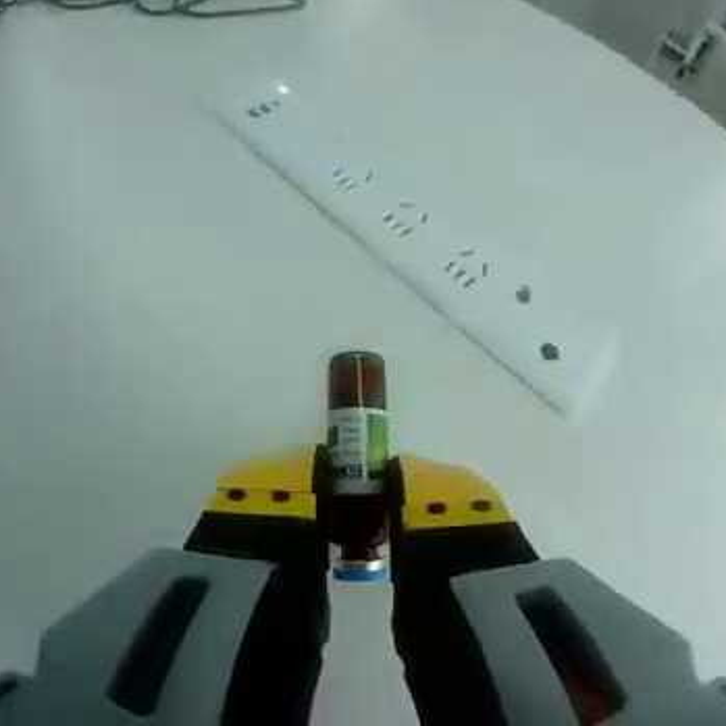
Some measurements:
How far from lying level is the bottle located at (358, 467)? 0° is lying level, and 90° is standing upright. 8 degrees.
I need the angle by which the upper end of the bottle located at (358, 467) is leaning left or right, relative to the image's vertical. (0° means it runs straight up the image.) 0 degrees.
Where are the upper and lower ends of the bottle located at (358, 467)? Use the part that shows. (357, 352) and (359, 579)
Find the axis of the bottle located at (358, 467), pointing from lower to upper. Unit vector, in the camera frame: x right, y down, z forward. x=-0.01, y=-0.96, z=0.28
